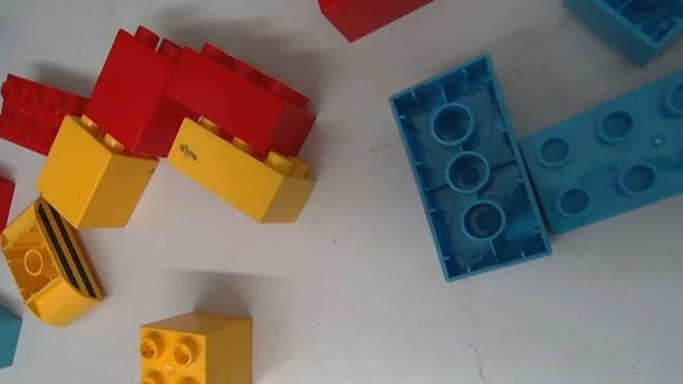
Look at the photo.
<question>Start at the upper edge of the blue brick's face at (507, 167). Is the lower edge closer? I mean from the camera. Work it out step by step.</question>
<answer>Normal (right, down, forward): (-0.32, -0.12, -0.94)
Result: Yes</answer>
